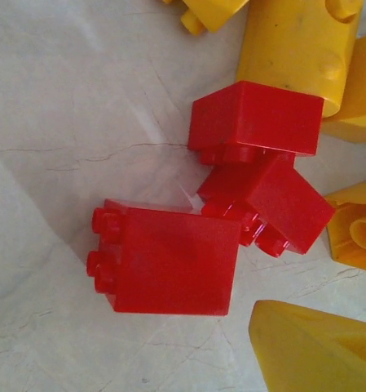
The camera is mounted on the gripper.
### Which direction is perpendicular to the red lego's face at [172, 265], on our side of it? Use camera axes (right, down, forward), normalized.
[0.42, 0.09, -0.90]

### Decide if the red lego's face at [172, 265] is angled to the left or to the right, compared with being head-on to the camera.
to the right

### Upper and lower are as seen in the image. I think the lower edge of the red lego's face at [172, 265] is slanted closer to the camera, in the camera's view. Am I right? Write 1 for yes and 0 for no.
0

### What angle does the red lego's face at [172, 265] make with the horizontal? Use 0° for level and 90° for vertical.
1 degree

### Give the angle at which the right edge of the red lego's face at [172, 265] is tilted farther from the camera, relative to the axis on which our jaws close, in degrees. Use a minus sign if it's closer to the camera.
11

